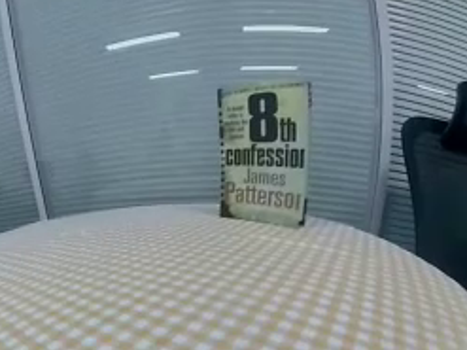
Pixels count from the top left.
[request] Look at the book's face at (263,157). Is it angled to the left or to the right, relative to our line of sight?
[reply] left
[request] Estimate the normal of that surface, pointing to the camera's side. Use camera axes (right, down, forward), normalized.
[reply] [-0.52, 0.03, -0.85]
